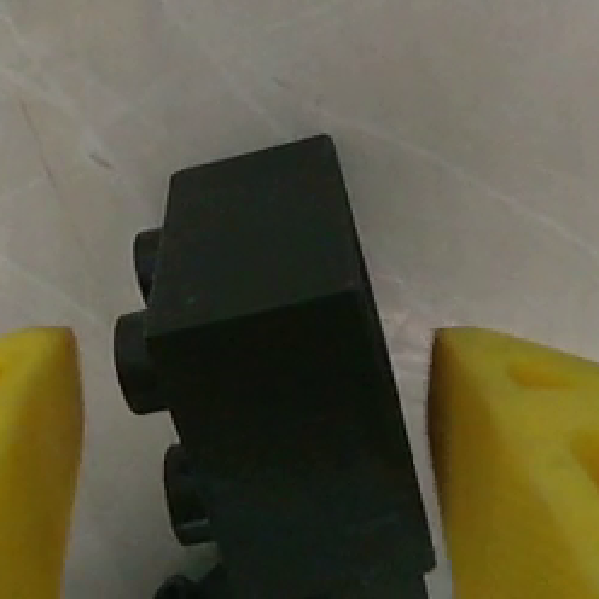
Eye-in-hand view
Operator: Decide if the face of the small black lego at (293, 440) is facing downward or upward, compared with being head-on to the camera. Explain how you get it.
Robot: Normal (right, down, forward): [0.02, 0.55, -0.83]
Result: down
